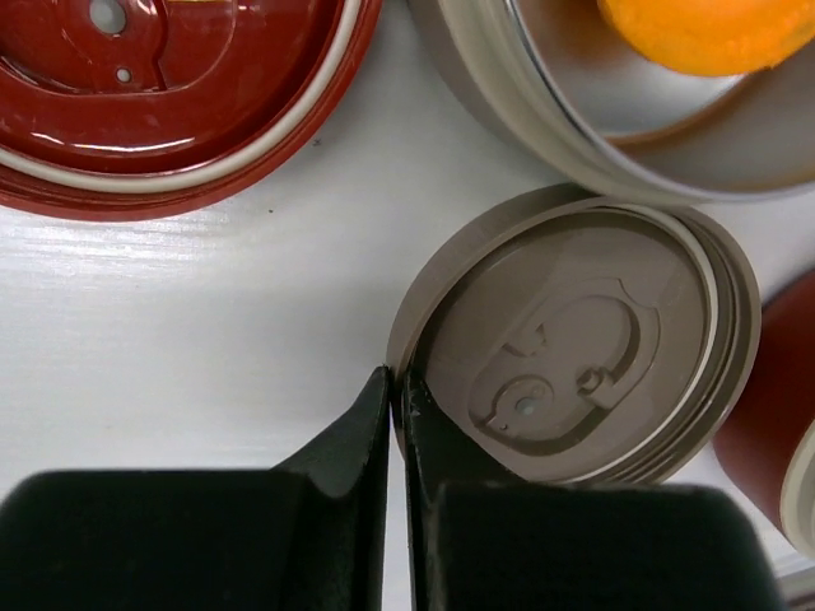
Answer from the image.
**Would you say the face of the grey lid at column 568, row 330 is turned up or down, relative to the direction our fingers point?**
Up.

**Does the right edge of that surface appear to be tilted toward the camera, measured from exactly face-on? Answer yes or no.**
No.

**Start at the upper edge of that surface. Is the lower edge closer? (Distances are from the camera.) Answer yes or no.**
No.

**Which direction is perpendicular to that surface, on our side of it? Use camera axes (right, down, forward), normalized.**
x=0.15, y=0.45, z=-0.88

